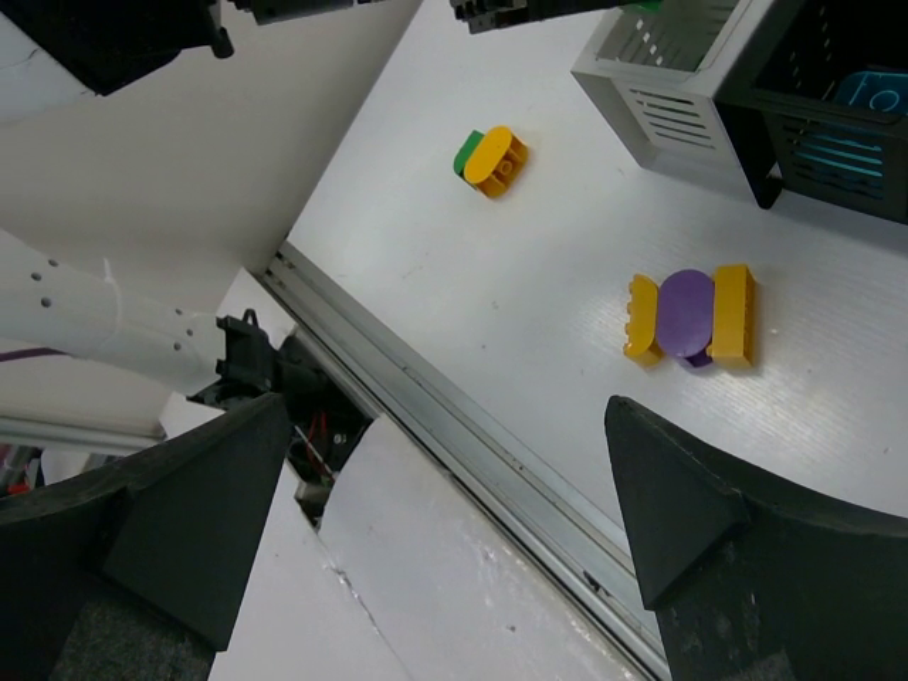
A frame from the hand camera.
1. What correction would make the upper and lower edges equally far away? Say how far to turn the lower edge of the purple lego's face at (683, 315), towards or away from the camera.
Turn it away from the camera by 19 degrees
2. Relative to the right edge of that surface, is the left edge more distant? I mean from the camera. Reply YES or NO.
YES
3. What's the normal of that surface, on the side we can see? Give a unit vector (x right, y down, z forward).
(-0.61, -0.27, -0.75)
